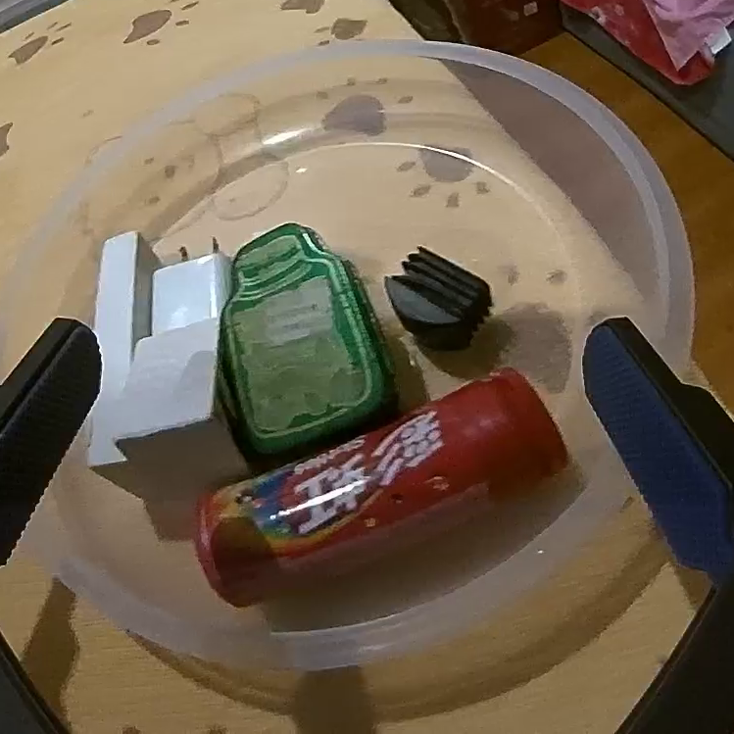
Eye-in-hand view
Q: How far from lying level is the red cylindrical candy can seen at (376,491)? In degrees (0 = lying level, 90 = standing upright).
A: 1°
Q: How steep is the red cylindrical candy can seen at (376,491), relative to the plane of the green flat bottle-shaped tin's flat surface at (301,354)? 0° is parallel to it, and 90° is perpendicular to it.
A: 12°
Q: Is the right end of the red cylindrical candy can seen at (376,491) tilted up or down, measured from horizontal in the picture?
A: Up
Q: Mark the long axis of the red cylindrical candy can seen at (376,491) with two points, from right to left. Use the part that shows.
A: (548,408) and (196,553)
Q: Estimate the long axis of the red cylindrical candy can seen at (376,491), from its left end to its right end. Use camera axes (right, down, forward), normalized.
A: (0.91, -0.41, 0.01)
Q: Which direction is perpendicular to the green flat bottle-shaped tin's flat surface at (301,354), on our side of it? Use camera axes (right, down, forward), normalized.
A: (-0.33, -0.25, -0.91)
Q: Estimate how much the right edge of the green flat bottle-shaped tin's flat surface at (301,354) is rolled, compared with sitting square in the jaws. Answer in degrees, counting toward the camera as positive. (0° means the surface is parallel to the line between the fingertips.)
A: 21
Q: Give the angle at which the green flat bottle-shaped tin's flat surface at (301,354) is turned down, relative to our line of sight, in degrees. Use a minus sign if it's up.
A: -18
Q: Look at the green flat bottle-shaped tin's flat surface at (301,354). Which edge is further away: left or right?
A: Left
